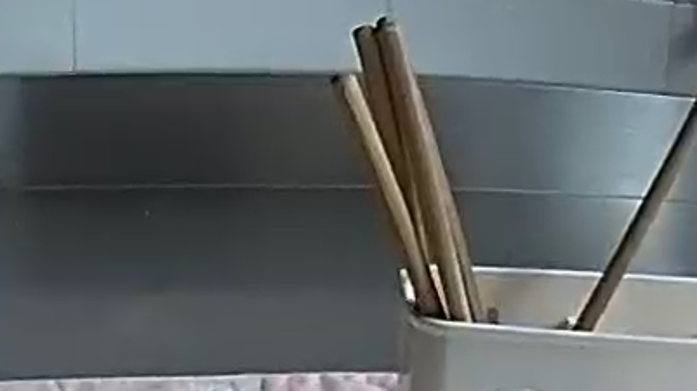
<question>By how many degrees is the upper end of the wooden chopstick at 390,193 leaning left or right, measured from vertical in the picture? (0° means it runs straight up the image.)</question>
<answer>20° left</answer>
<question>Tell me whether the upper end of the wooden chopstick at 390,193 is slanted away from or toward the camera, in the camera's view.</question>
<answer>Toward the camera</answer>
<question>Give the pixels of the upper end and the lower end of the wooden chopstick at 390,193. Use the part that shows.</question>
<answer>344,73 and 434,314</answer>
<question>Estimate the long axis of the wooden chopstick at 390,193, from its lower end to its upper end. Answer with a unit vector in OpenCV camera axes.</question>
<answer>[-0.32, -0.82, -0.46]</answer>
